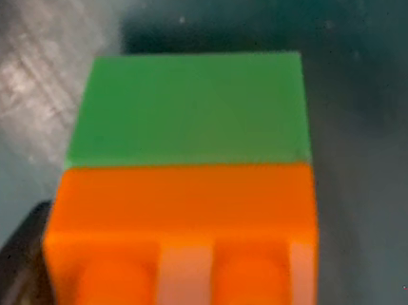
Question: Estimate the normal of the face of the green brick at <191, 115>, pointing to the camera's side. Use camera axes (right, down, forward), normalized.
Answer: (-0.01, -0.67, -0.74)

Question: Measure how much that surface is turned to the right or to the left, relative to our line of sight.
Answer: 2° to the left

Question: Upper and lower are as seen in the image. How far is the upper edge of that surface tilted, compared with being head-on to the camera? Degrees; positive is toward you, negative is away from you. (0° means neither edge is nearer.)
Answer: -45

